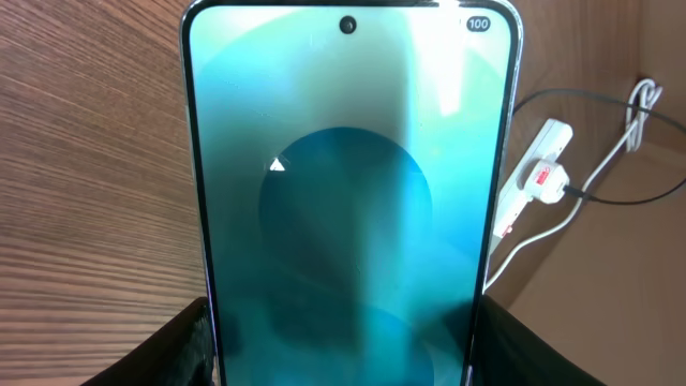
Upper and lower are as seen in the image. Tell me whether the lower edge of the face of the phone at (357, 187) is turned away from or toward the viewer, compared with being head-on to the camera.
away
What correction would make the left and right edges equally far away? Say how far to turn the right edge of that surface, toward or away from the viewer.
turn it 3° toward the viewer
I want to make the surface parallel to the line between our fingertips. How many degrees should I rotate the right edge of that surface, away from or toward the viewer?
0°
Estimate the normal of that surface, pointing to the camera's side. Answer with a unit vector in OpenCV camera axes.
[0.00, 0.28, -0.96]
